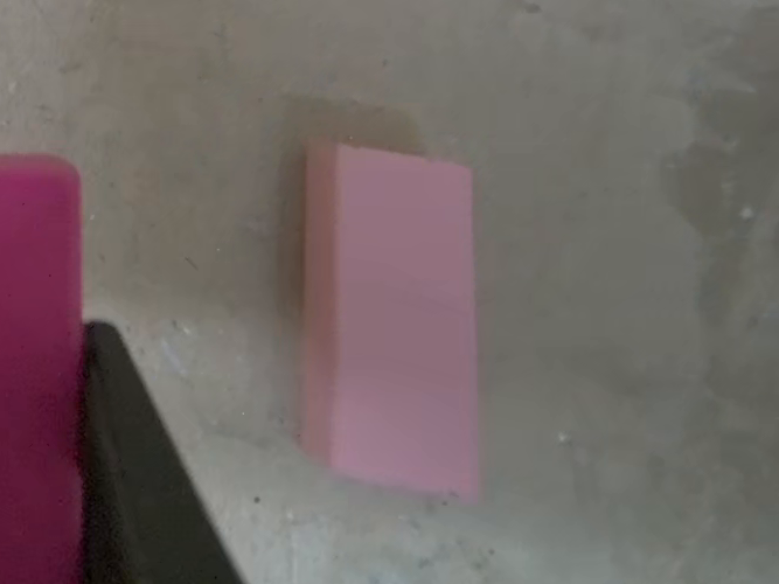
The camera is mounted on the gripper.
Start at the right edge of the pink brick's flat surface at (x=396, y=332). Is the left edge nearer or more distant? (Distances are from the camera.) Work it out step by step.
Normal (right, down, forward): [0.50, 0.08, -0.86]
Result: Nearer.

